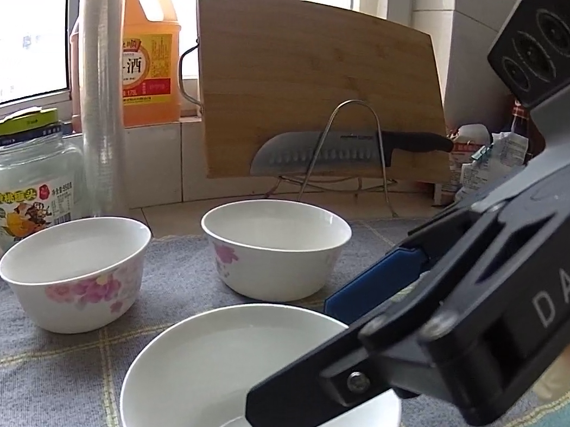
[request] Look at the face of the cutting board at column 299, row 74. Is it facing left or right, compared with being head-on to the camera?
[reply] Right.
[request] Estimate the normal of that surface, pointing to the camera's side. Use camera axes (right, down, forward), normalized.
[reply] x=0.40, y=-0.07, z=-0.91
